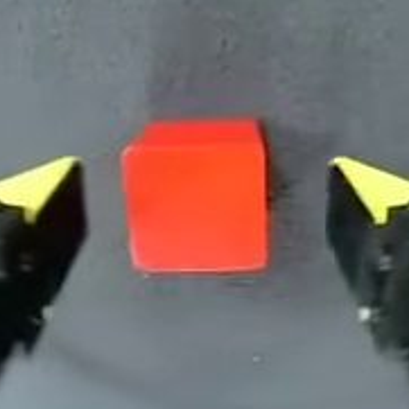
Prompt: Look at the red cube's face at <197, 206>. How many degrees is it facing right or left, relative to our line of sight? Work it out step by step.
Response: Normal (right, down, forward): (-0.09, 0.37, -0.93)
Result: left by 6°

